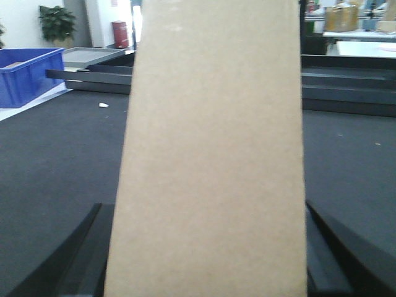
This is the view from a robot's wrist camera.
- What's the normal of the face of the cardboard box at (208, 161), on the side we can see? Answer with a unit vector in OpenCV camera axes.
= (-0.06, -0.15, -0.99)
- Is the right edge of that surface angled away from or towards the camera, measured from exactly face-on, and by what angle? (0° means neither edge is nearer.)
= 1 degree towards
